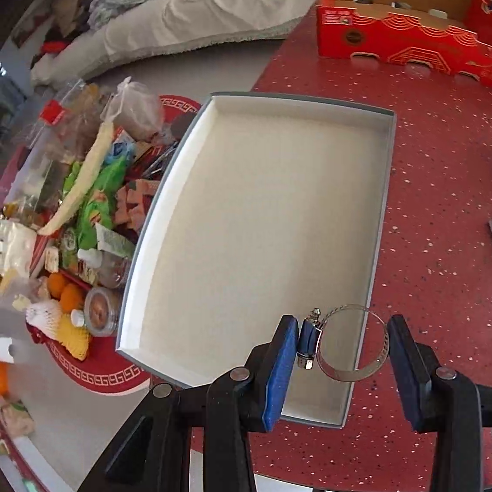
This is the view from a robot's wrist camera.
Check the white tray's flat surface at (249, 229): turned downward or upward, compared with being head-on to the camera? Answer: up
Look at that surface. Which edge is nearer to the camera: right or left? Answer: right
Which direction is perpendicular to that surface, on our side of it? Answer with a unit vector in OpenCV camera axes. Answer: [-0.29, -0.27, -0.92]
